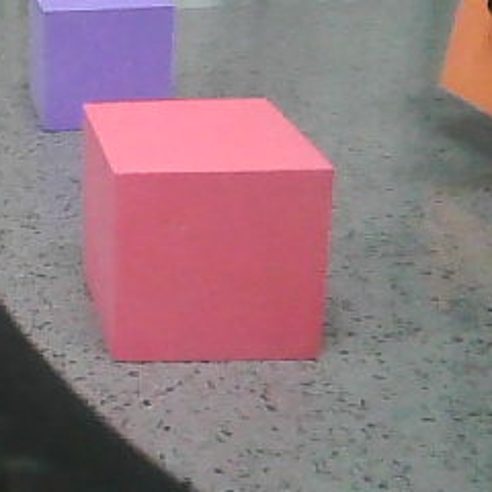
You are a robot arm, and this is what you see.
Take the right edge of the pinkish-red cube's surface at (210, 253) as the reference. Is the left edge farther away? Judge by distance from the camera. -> No
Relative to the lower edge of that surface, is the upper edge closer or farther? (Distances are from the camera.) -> Closer
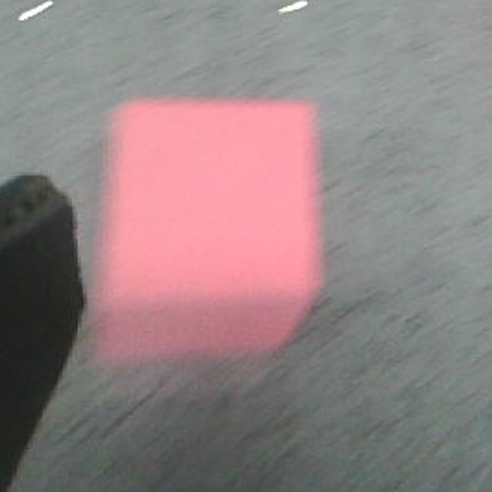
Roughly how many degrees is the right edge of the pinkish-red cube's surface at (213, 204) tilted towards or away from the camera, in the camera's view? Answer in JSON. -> {"direction": "away", "degrees": 4}
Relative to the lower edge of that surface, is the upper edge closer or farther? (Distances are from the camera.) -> Farther
